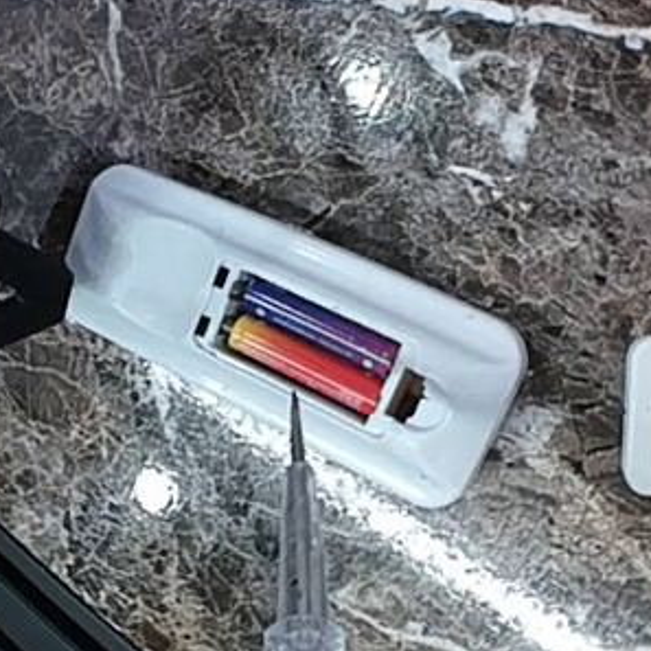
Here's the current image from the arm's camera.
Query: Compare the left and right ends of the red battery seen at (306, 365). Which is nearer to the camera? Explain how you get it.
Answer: Ends: left (232, 327); right (379, 403)
Axis, right to left (right, down, forward): [-0.85, -0.41, 0.33]
Result: right
